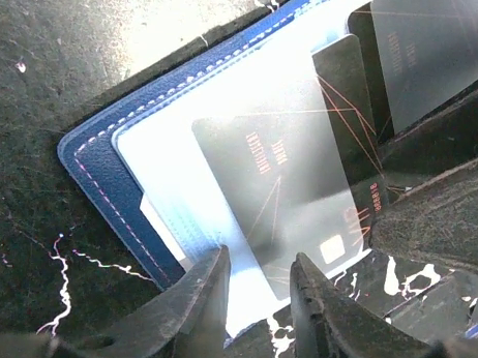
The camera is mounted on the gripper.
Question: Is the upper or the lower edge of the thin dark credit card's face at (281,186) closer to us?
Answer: upper

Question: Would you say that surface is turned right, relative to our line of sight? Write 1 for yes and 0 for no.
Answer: 1

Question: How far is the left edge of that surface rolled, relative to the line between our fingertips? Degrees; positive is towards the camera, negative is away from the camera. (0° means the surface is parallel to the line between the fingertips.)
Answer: 26

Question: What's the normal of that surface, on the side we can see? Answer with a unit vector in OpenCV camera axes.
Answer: [0.39, 0.40, -0.83]

